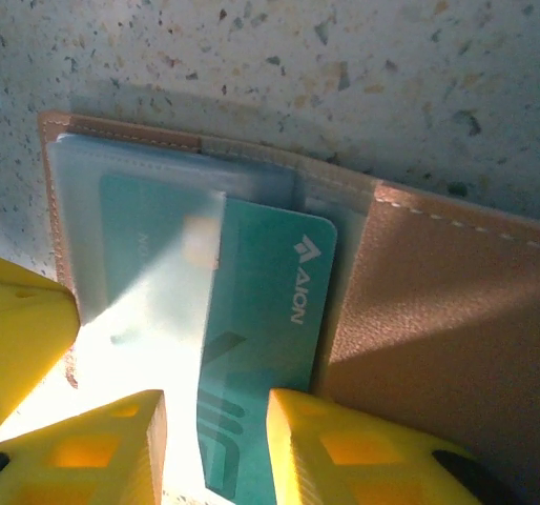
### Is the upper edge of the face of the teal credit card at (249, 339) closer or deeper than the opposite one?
closer

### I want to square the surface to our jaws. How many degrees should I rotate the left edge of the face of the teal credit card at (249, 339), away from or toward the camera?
turn it 32° toward the camera

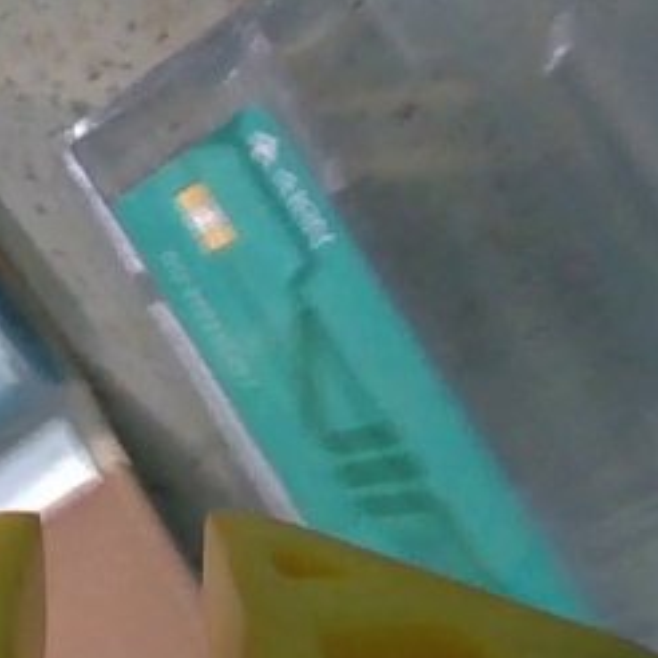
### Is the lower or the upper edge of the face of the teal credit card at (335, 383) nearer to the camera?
the upper edge

